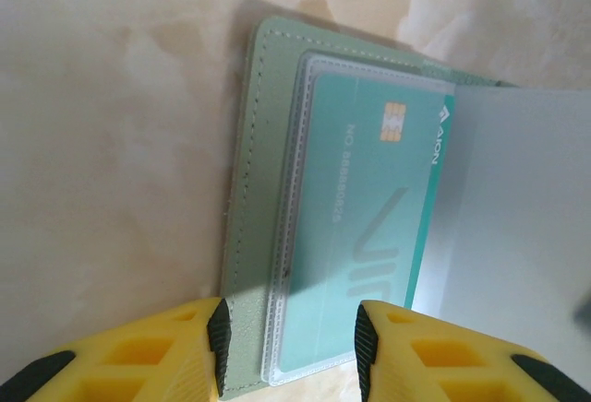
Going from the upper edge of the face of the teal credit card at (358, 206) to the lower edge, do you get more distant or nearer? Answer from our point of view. more distant
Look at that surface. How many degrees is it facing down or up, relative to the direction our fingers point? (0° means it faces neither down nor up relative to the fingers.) up by 9°
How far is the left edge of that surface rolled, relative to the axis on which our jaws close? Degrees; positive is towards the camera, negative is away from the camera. 31
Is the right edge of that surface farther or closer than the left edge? farther
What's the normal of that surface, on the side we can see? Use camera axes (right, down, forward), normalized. [0.53, 0.29, -0.80]
